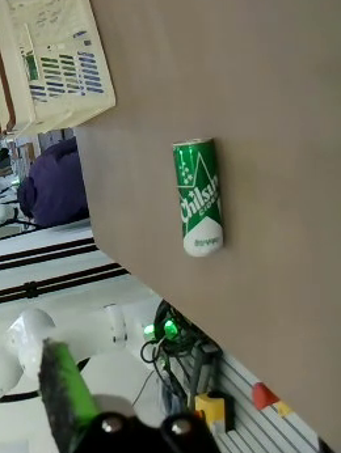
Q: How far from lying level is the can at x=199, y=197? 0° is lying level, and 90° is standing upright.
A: 1 degree
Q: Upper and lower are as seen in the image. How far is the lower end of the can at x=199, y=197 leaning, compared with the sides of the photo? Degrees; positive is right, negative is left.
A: 5
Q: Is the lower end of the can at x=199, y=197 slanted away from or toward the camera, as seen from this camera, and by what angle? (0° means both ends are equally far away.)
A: 8 degrees away from the camera
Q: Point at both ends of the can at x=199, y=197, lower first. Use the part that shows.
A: x=204, y=255 and x=193, y=139
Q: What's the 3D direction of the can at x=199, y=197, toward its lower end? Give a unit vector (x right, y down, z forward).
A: x=0.09, y=0.98, z=0.19
